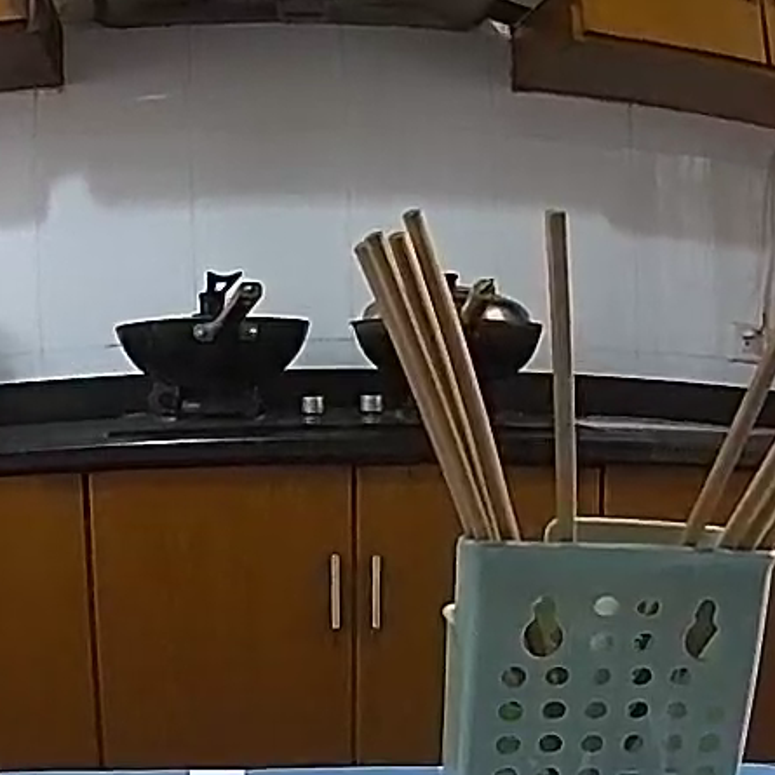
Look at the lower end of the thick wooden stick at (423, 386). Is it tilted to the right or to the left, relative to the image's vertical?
right
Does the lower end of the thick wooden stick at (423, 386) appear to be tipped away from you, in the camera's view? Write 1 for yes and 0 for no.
1
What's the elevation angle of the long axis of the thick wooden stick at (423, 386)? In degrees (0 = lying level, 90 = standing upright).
63 deg
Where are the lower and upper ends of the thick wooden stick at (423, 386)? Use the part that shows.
(479, 539) and (363, 235)
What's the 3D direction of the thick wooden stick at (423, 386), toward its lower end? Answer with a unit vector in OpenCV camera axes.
[0.34, 0.90, 0.29]
